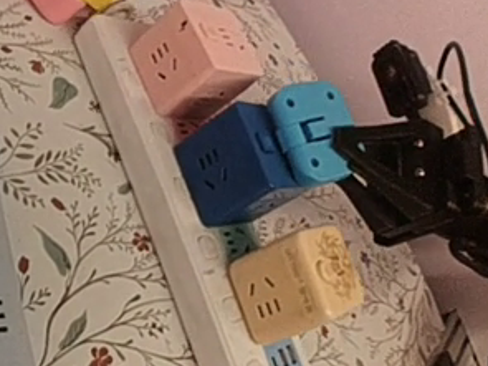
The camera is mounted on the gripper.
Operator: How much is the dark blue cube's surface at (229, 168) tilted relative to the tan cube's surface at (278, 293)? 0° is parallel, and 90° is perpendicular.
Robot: 1 degree.
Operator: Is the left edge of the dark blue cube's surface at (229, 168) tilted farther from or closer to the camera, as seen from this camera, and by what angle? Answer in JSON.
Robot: {"direction": "farther", "degrees": 33}
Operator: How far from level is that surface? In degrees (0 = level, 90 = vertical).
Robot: 88 degrees.
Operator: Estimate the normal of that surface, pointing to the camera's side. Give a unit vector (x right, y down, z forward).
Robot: (-0.52, 0.06, -0.85)
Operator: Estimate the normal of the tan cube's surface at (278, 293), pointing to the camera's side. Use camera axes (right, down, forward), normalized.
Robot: (-0.53, 0.08, -0.84)
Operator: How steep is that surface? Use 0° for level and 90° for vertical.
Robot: 89 degrees.
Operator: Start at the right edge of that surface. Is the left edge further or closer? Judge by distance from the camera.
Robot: Further.
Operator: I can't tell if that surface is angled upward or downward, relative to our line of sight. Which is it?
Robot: Down.
